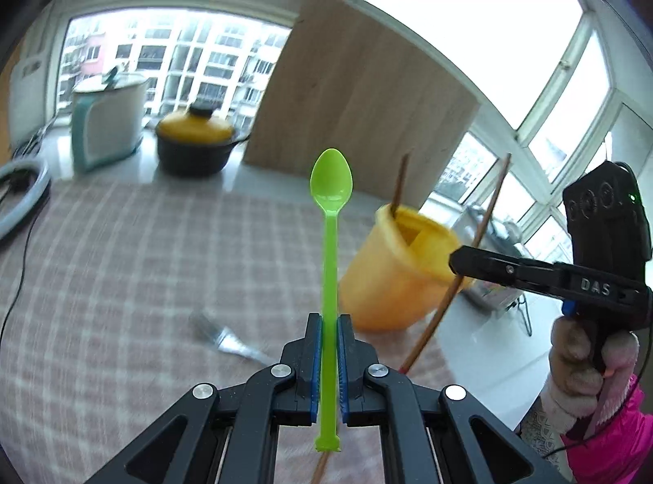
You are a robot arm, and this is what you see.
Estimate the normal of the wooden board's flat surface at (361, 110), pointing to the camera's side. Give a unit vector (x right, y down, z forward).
(0.31, 0.63, -0.72)
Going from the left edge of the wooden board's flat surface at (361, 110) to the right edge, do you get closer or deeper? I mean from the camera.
deeper
